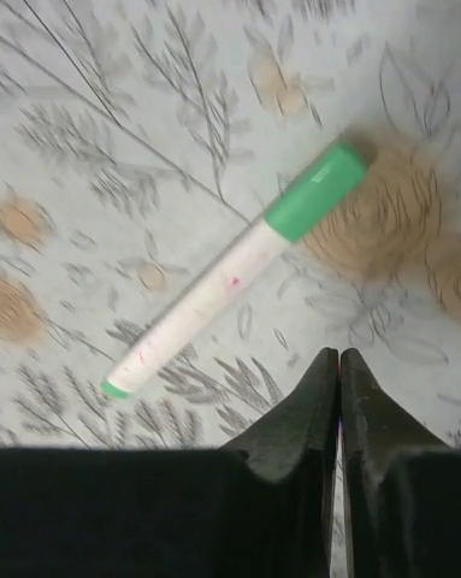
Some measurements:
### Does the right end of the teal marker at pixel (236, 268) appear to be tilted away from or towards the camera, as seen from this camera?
towards

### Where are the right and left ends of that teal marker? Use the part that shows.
(356, 151) and (109, 394)

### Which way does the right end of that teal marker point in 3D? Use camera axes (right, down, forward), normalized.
(0.61, -0.60, -0.52)

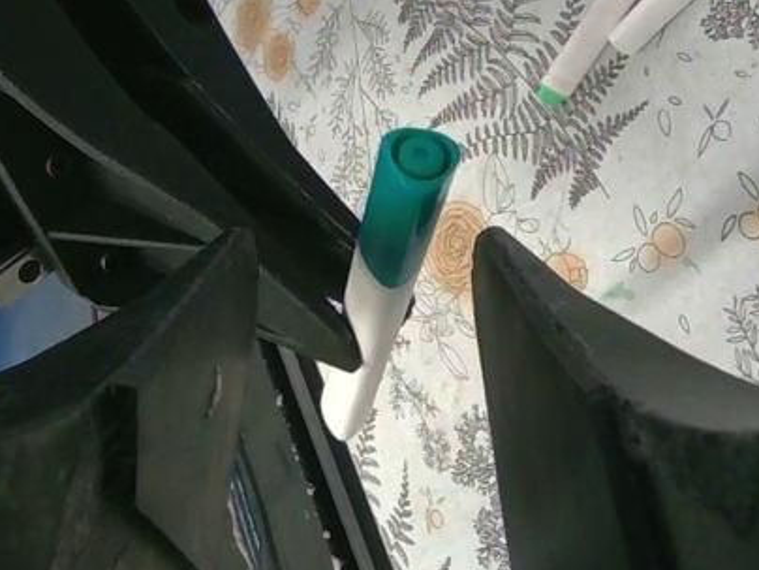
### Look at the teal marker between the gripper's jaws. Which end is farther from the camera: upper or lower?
lower

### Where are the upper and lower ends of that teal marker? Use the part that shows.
(421, 128) and (344, 440)

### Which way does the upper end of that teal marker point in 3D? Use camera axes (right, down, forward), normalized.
(0.12, -0.49, -0.86)

